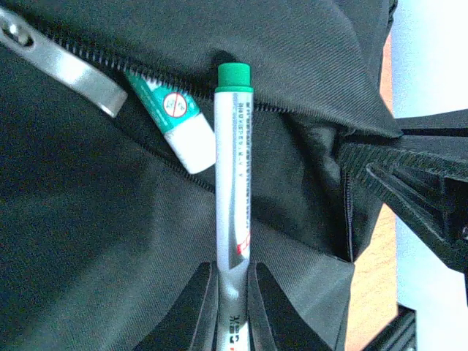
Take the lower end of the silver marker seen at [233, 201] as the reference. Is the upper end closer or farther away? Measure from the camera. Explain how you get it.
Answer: Ends: upper [234, 63]; lower [232, 350]
Axis, lower to upper (right, down, forward): (0.01, -0.99, -0.16)
Result: closer
